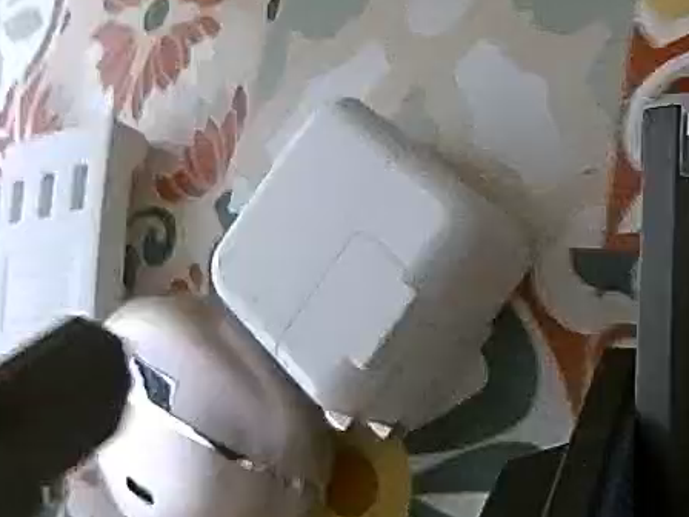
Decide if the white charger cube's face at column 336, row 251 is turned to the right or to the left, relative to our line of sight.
left
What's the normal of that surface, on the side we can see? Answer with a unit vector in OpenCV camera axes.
(-0.57, -0.25, -0.78)
